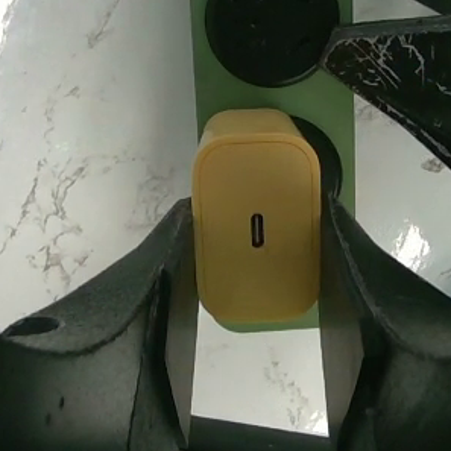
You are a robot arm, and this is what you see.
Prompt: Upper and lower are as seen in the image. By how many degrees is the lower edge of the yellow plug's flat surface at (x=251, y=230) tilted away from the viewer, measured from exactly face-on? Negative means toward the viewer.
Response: 25

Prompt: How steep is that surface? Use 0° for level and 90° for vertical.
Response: 14 degrees.

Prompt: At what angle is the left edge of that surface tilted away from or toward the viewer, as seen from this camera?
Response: 1 degree away.

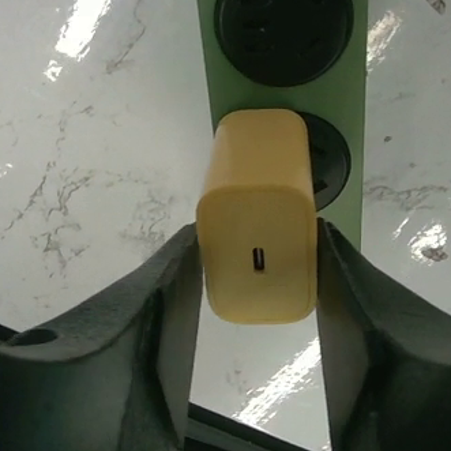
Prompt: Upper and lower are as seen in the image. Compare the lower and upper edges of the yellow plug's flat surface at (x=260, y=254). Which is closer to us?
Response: Upper.

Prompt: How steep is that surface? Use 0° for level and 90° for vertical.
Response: 1 degree.

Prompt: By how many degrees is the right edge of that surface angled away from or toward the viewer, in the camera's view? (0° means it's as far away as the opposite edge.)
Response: 1 degree toward.

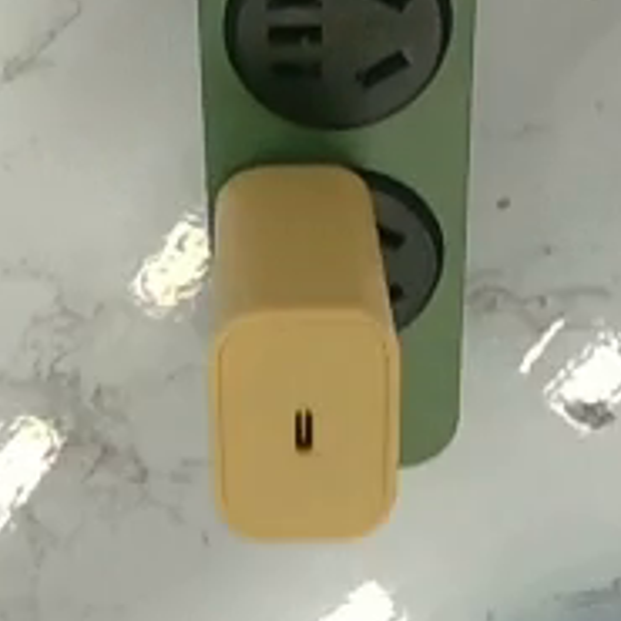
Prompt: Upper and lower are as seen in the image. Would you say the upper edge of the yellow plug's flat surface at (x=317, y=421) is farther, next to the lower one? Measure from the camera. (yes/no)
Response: No.

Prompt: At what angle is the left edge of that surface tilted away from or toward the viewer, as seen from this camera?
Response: 6 degrees toward.

